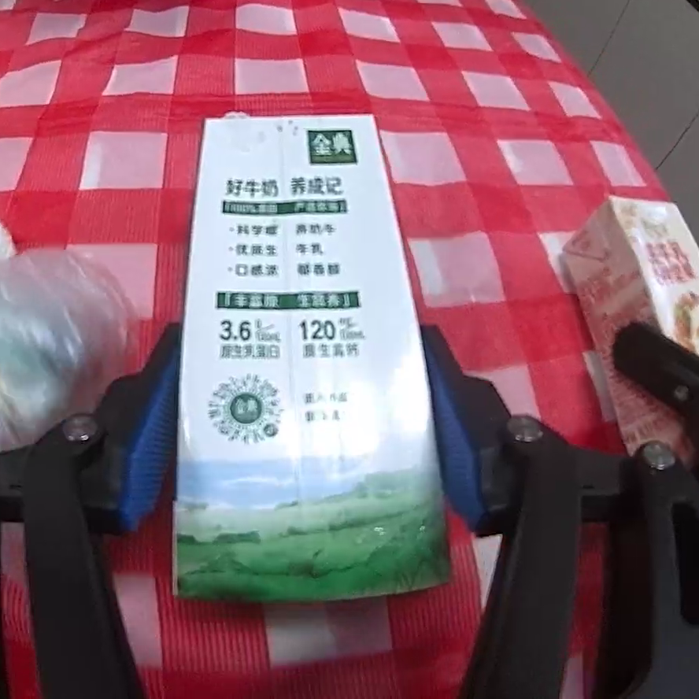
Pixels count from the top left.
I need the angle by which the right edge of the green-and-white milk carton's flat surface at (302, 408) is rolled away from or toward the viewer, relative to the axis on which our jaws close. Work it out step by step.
Normal (right, down, forward): [0.10, -0.36, -0.93]
Line between the fingertips: [0.99, -0.01, 0.12]
Result: 0 deg
